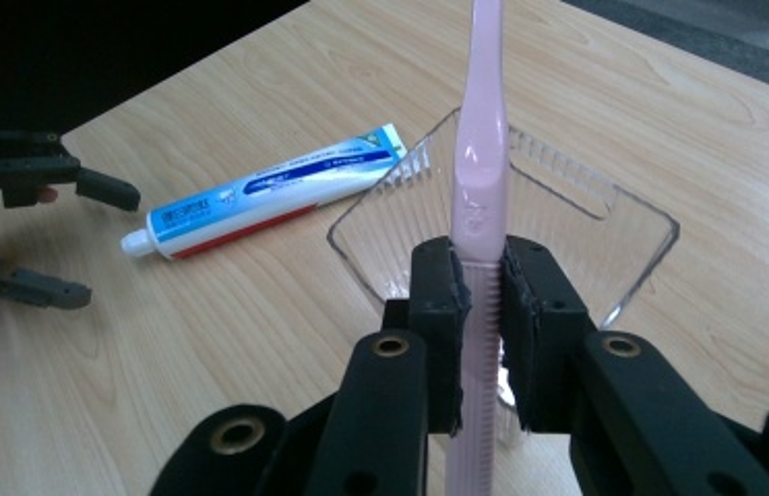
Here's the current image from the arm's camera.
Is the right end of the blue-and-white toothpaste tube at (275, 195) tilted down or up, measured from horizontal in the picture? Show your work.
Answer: Ends: right (403, 145); left (125, 253)
Result: up
